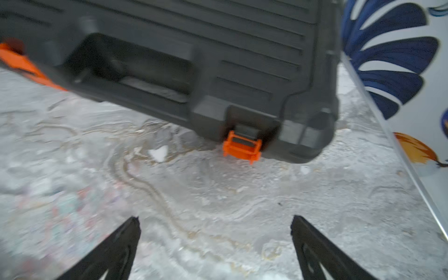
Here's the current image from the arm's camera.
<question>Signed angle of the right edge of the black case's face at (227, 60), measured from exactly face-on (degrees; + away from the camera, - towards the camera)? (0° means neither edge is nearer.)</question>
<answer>8</answer>
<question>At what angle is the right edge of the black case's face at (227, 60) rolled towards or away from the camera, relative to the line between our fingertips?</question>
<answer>3 degrees away</answer>
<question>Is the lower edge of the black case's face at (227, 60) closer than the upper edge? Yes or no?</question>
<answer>yes</answer>
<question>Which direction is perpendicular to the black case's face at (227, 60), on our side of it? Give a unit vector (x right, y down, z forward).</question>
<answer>[0.09, -0.30, -0.95]</answer>
